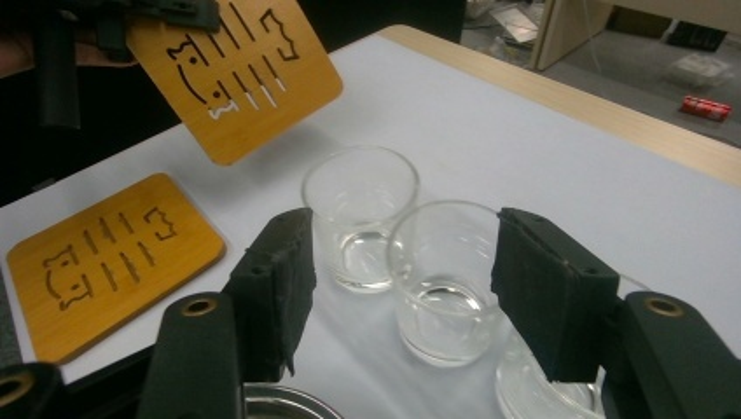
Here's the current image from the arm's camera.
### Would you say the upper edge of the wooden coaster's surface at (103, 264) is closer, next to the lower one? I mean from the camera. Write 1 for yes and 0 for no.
0

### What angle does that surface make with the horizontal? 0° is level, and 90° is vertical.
1 deg

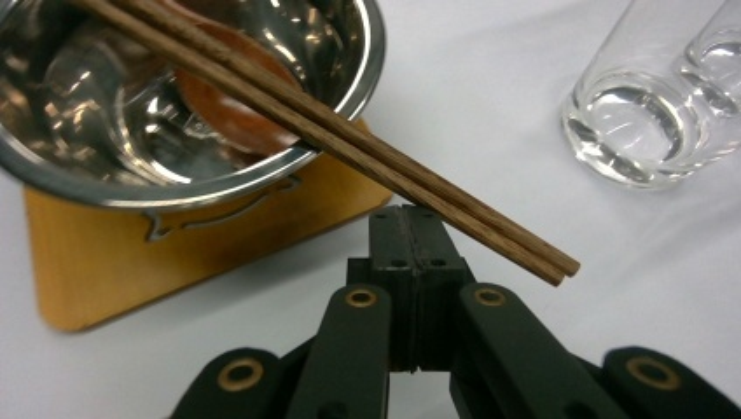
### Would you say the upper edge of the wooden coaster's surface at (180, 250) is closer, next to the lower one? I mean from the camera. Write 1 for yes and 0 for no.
0

